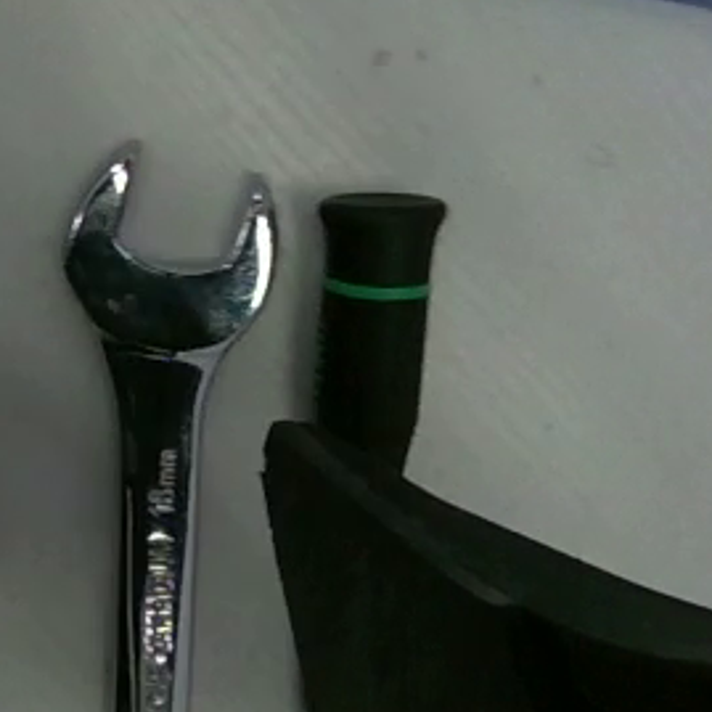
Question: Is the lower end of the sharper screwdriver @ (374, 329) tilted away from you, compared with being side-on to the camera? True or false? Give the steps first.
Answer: Ends: lower (365, 466); upper (383, 193)
Axis, upper to lower (right, down, forward): [-0.06, 0.95, 0.31]
Result: true

